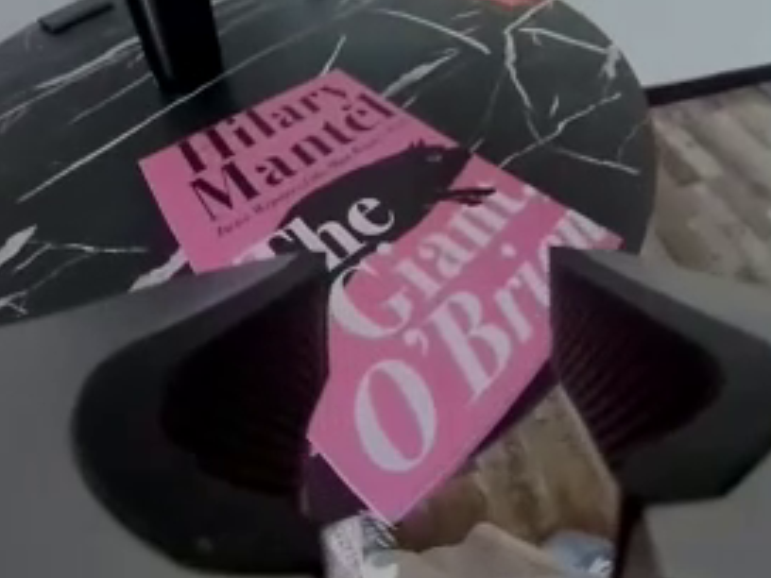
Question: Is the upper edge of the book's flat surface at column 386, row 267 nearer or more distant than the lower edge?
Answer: More distant

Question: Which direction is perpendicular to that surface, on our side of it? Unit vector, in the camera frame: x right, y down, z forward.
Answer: (-0.09, -0.50, -0.86)

